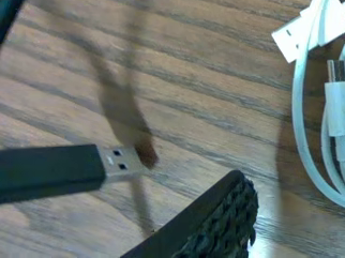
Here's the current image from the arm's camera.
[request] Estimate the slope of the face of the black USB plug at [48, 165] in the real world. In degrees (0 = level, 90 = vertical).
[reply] 85 degrees
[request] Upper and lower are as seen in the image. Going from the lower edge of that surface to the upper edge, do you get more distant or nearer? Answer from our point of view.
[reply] more distant
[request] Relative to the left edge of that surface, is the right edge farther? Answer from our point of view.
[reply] yep
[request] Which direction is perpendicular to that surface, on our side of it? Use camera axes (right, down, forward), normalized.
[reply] x=0.69, y=-0.49, z=-0.53
